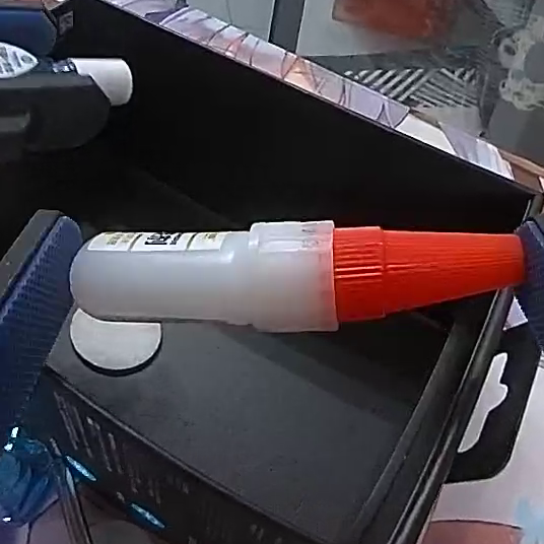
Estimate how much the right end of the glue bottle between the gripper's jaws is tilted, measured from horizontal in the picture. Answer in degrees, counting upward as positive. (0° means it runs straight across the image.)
2
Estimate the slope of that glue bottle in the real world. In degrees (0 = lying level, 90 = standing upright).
11 degrees
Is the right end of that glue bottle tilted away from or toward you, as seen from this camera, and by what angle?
0 degrees
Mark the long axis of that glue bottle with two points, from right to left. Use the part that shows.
523,259 and 71,277
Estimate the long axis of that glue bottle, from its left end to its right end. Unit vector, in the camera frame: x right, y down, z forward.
(1.00, -0.03, -0.04)
